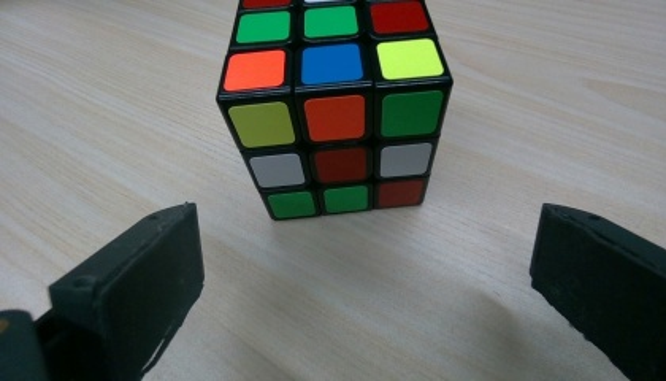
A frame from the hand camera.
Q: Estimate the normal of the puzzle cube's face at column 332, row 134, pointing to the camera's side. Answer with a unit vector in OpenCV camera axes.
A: x=0.06, y=0.79, z=-0.61
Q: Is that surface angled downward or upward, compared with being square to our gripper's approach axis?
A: Downward.
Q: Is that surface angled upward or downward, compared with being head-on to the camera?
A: Downward.
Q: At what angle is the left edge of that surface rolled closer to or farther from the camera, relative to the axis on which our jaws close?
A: Closer to the camera by 4 degrees.
